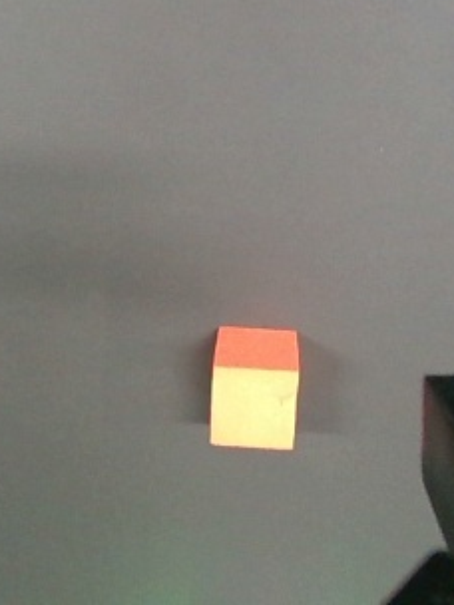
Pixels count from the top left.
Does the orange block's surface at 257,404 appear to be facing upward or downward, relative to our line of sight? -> Down
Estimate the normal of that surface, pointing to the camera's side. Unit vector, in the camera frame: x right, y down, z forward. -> x=-0.04, y=0.40, z=-0.92
